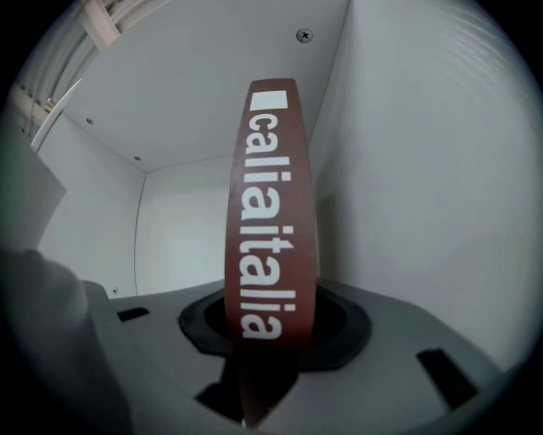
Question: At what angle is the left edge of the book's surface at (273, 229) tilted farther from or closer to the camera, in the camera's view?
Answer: Farther from the camera by 6 deg.

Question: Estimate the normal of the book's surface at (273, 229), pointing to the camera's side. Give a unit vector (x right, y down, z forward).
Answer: [-0.11, -0.18, -0.98]

